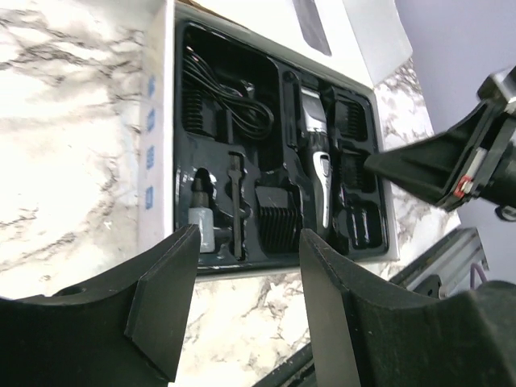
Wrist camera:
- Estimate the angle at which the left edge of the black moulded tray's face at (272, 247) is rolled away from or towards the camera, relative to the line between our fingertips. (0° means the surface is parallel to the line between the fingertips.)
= 39° towards
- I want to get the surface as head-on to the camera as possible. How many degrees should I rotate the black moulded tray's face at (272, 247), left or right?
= turn it 41° left
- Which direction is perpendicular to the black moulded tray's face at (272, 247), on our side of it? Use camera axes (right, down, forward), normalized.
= [0.61, -0.19, -0.77]
